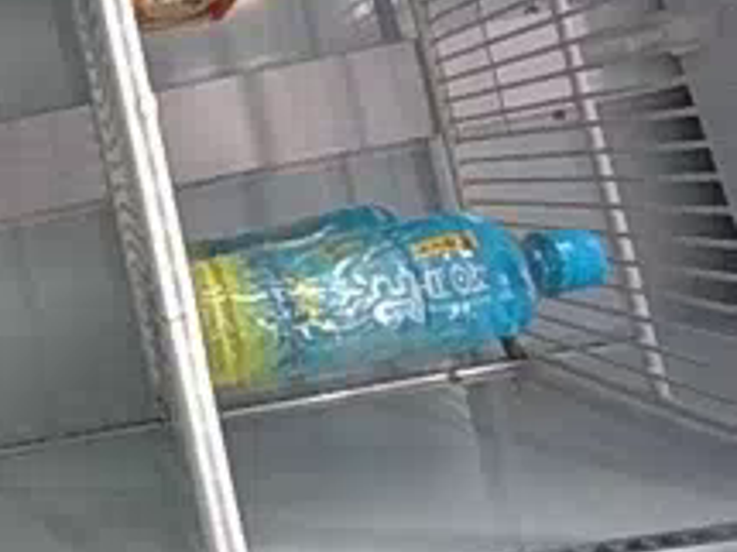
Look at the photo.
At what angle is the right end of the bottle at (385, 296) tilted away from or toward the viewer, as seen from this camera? away from the viewer by 21°
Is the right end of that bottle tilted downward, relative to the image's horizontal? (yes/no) no
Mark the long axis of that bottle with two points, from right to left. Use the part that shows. (606, 256) and (200, 328)
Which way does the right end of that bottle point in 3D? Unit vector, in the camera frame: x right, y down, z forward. [0.92, -0.21, 0.34]
